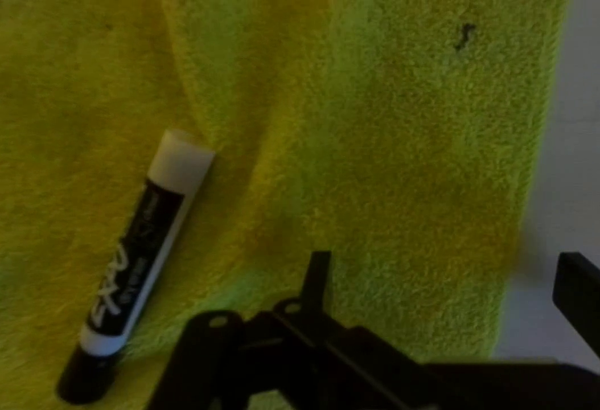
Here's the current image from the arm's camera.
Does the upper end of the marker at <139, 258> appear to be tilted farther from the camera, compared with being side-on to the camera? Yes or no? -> no
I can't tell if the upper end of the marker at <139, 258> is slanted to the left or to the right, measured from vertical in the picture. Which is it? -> to the right
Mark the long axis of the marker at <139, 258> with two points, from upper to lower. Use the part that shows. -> <193, 136> and <74, 404>
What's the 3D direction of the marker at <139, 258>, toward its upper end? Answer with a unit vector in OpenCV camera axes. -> [0.43, -0.88, -0.21]
